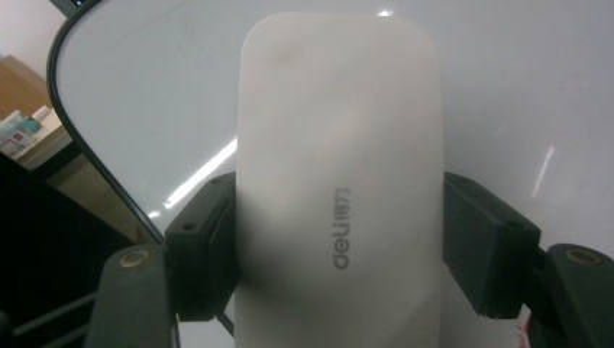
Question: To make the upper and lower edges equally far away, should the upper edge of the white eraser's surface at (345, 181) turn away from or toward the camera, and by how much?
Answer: turn it toward the camera by 1 degree

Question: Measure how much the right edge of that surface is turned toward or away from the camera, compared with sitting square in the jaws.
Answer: away from the camera by 2 degrees

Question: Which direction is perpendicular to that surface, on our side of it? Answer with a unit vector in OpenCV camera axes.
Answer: (0.03, -0.05, -1.00)

